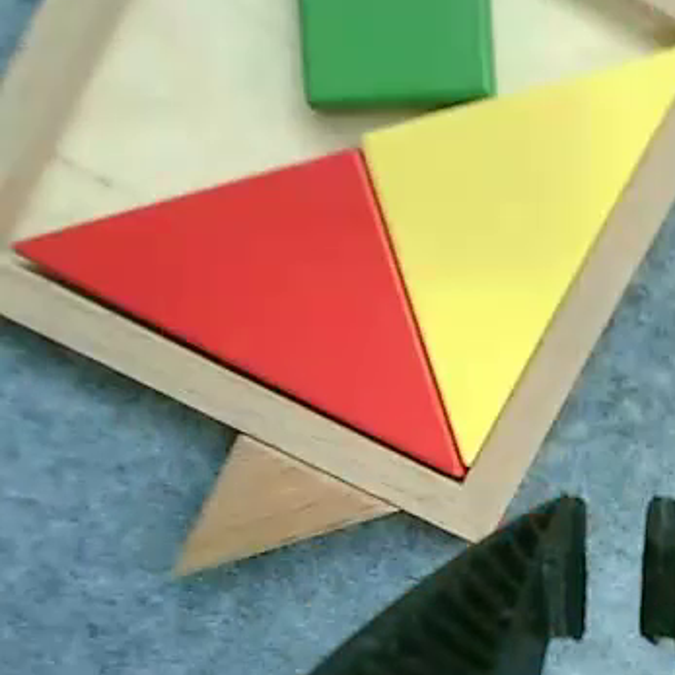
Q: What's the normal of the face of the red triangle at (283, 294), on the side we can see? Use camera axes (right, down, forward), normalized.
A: [-0.25, 0.08, -0.96]
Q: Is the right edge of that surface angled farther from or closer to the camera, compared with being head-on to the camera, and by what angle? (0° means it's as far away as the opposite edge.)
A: 18° closer.
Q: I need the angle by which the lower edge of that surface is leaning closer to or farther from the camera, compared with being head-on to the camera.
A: 2° farther.
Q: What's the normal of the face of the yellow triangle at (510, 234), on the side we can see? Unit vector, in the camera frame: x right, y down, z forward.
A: [-0.24, 0.09, -0.97]
